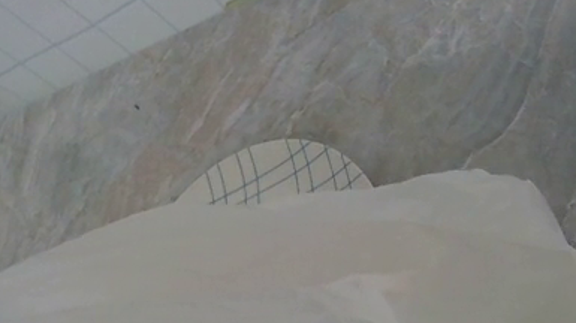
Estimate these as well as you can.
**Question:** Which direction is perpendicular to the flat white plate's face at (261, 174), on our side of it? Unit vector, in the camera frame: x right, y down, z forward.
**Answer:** x=-0.63, y=-0.32, z=-0.71

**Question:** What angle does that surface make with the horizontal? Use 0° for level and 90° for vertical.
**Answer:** 9 degrees

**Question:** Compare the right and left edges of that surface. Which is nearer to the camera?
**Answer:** right

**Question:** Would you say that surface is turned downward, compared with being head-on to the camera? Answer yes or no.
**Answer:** no

